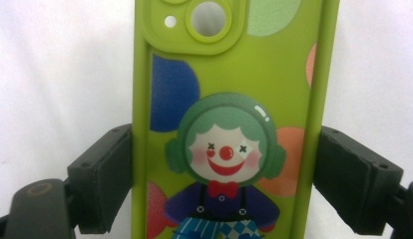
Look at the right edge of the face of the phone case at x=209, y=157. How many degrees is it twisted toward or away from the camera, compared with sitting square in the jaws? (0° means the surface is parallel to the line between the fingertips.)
0 degrees

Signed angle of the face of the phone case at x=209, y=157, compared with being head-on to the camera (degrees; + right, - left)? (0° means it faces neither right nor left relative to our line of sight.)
2

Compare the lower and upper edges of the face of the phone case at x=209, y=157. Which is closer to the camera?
the upper edge

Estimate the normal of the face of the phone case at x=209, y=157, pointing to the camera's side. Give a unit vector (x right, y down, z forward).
(0.03, 0.16, -0.99)

